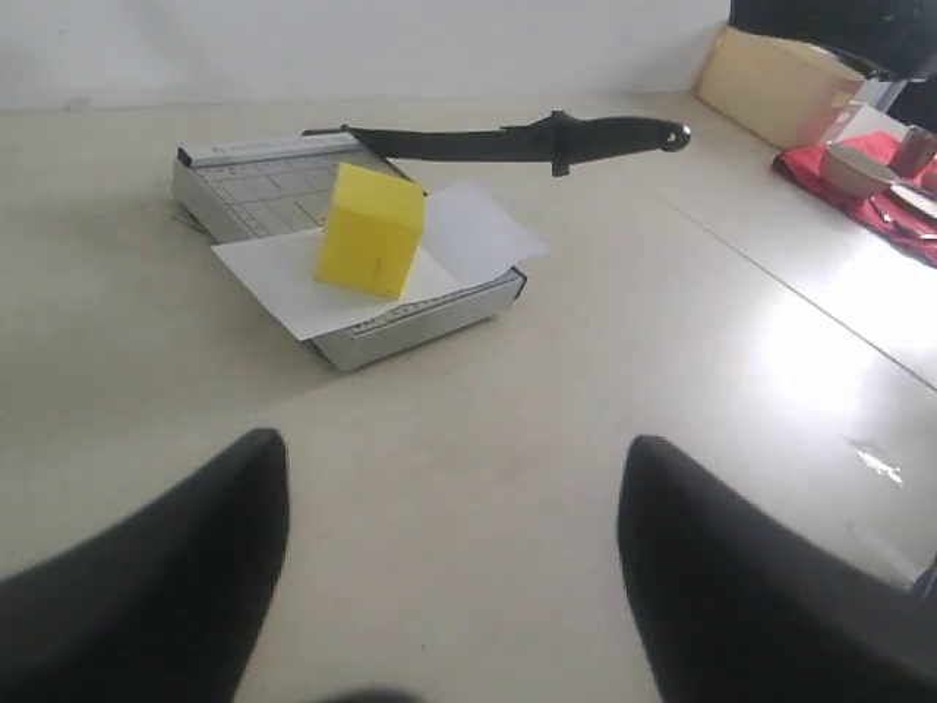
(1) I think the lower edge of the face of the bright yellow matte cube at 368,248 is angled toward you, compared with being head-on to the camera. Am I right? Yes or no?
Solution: no
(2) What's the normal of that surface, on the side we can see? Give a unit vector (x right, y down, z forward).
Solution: [0.05, 0.66, -0.75]
